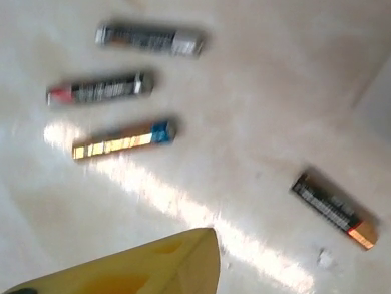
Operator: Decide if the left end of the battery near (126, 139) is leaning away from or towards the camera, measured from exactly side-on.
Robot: Away from the camera
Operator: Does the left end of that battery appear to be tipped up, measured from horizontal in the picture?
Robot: No
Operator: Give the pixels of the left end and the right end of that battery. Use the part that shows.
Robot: (71, 151) and (176, 128)
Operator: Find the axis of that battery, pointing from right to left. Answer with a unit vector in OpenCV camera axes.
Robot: (-0.88, 0.18, 0.43)
